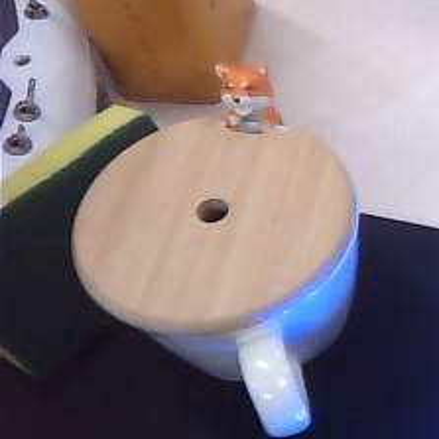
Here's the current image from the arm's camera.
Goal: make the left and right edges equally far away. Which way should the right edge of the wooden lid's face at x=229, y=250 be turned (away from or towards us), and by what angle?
Turn it away from us by 16 deg.
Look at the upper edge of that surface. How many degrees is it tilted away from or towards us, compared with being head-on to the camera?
Away from us by 33 deg.
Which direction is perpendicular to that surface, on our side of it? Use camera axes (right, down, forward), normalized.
x=-0.24, y=-0.56, z=-0.79
